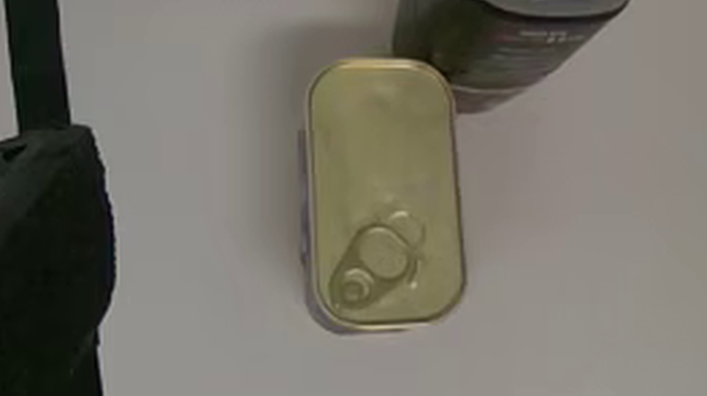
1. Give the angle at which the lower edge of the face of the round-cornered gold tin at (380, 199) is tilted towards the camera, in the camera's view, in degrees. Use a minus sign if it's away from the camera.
11
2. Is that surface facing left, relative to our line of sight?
No
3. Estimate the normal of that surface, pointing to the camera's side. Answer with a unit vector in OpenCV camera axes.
x=0.14, y=-0.19, z=-0.97
